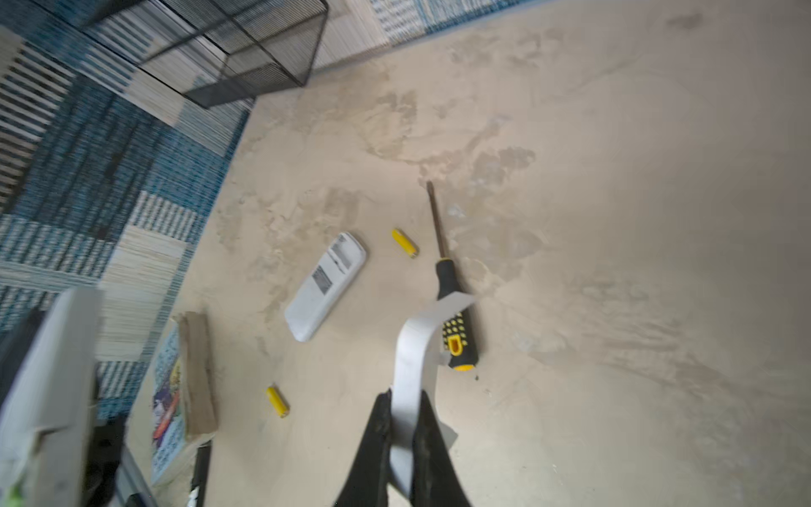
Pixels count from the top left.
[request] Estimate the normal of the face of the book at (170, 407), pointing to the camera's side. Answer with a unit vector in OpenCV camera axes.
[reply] [-0.58, -0.23, -0.79]
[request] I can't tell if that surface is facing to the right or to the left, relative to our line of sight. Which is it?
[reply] left
